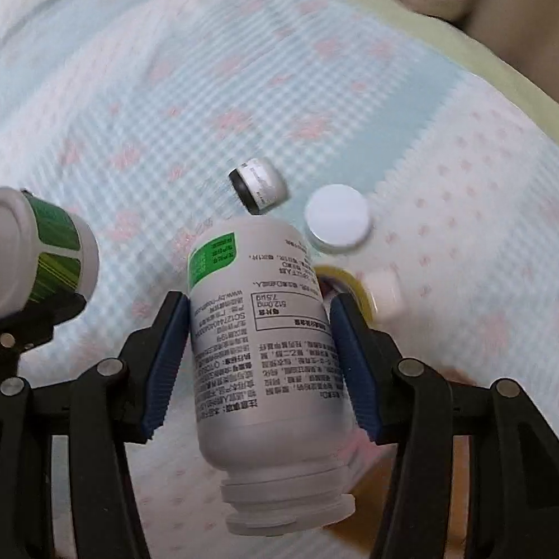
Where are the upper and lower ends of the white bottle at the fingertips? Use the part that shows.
x=243, y=216 and x=287, y=533
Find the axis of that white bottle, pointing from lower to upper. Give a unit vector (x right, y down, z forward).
x=-0.16, y=-0.88, z=0.44
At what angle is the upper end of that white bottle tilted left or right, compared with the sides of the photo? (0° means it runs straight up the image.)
8 degrees left
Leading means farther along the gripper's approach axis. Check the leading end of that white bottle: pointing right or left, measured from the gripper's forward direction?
left
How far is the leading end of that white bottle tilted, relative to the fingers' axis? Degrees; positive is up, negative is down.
37
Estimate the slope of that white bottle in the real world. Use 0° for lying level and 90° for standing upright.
14 degrees
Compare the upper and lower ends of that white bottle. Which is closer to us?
lower
